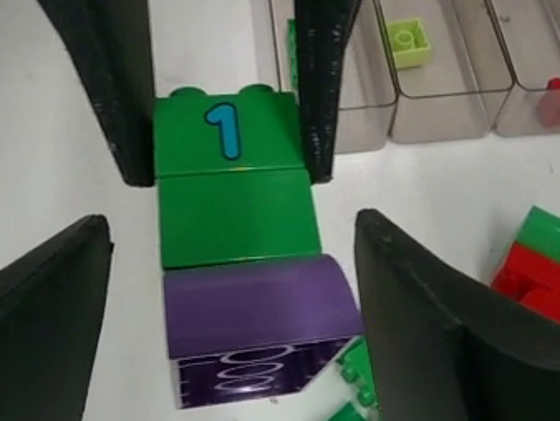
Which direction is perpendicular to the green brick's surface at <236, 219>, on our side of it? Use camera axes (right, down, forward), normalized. x=0.08, y=-0.40, z=-0.91
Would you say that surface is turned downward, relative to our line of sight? nope
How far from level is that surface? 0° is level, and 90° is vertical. 5 degrees
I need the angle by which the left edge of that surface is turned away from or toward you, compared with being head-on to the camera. 1 degree toward me
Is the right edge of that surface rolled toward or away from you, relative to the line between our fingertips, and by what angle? 3 degrees away from me
